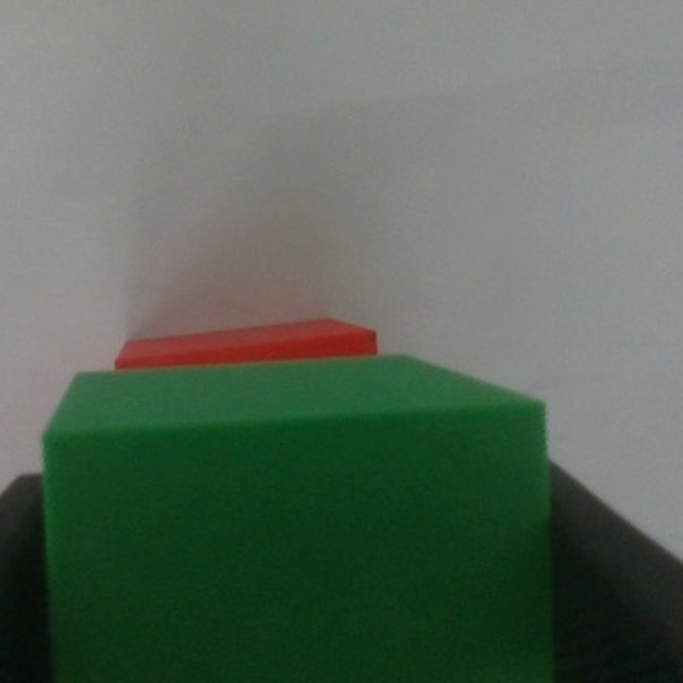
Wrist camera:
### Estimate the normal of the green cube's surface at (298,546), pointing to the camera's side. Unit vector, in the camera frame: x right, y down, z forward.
x=0.20, y=-0.04, z=-0.98

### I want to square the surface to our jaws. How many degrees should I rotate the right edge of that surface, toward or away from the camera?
turn it toward the camera by 8 deg

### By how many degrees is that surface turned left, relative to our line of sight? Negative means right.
-9

